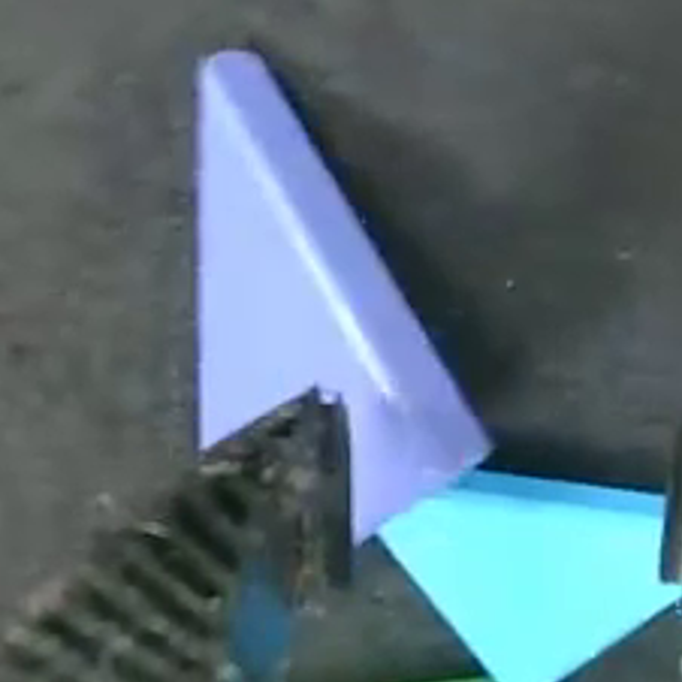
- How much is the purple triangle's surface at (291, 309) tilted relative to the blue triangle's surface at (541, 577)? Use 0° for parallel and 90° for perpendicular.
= 26 degrees
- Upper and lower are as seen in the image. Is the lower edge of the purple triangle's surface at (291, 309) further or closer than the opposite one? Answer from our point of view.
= further
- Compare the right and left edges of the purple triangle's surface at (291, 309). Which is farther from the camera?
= left
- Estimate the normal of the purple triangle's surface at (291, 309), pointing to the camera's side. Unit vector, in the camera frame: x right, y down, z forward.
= x=-0.53, y=0.37, z=-0.76
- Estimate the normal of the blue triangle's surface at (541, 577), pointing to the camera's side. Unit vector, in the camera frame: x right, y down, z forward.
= x=-0.12, y=0.35, z=-0.93
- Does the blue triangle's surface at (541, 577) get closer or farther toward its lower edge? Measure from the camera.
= farther
